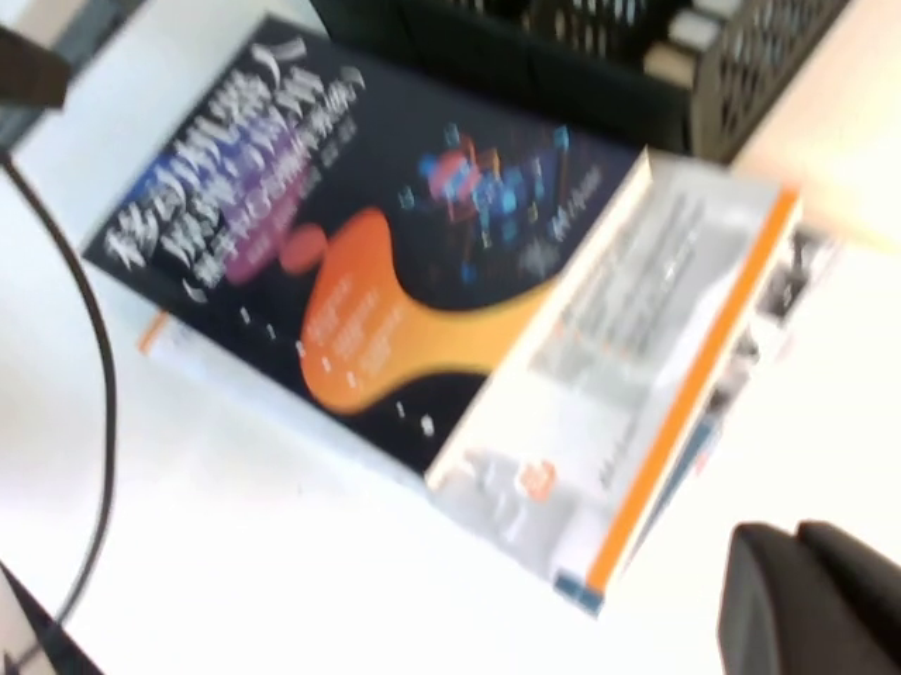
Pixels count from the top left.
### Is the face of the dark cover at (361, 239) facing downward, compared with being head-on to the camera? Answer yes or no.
no

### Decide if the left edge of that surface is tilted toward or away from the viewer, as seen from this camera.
away

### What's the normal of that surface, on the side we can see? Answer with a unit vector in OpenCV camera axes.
(-0.29, -0.38, -0.88)

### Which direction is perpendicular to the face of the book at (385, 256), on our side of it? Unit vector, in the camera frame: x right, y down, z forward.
(-0.29, -0.38, -0.88)

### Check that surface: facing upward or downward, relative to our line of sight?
up

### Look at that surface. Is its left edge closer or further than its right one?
further

